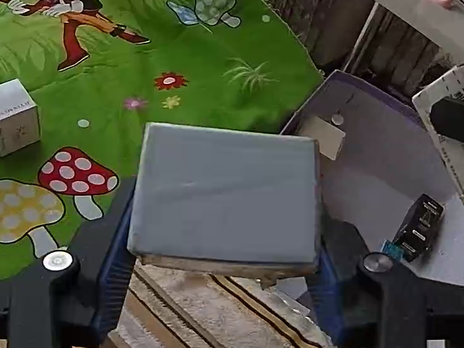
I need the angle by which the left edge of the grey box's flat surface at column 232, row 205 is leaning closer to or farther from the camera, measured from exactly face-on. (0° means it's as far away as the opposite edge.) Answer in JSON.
{"direction": "closer", "degrees": 7}

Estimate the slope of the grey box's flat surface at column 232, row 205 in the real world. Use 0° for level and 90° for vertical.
25 degrees

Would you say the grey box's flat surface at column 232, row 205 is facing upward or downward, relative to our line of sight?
up

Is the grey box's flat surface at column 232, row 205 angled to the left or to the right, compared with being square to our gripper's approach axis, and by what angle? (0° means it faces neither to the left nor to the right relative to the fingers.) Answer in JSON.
{"direction": "right", "degrees": 5}

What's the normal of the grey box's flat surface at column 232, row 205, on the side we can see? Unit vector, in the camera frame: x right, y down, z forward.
(0.12, -0.22, -0.97)

